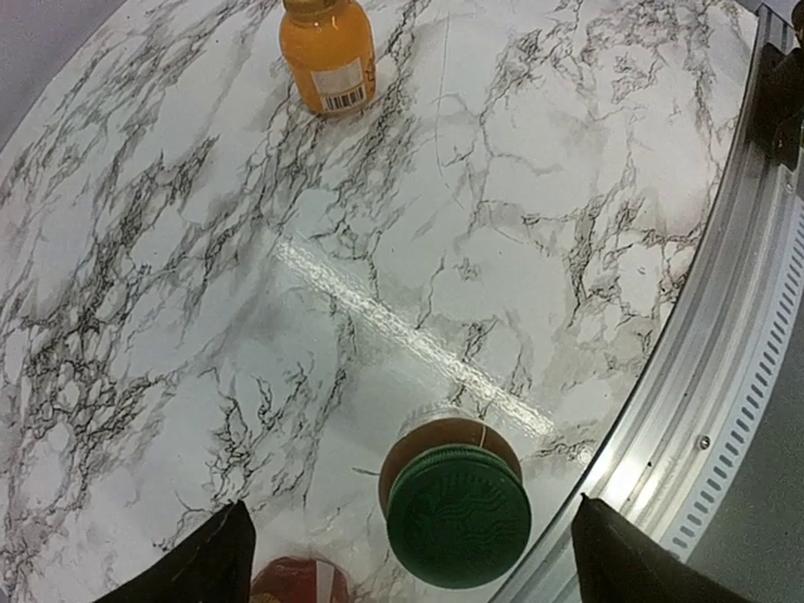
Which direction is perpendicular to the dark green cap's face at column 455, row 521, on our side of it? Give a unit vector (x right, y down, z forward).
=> (0.01, -0.02, -1.00)
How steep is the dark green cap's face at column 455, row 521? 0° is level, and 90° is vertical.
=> 10 degrees.
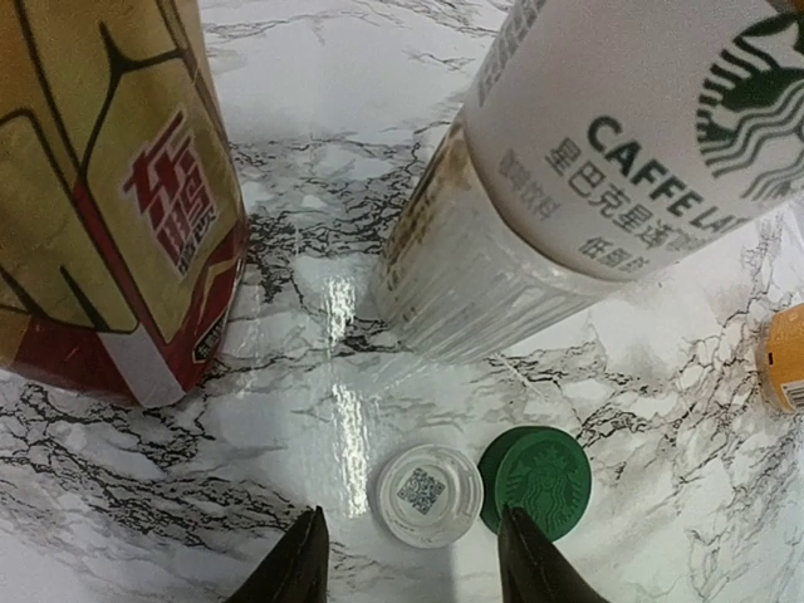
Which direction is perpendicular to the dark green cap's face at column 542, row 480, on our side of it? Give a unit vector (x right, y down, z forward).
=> (0.25, -0.31, -0.92)
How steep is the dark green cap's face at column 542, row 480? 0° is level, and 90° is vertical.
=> 0 degrees.
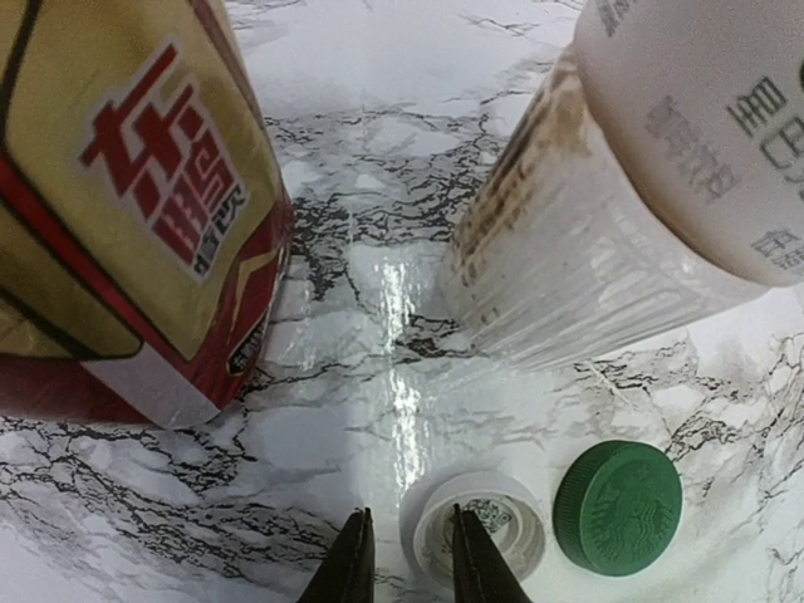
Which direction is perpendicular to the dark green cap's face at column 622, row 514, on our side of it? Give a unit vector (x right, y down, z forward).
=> (0.12, -0.27, -0.95)
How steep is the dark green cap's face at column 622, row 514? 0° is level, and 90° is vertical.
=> 1 degree.
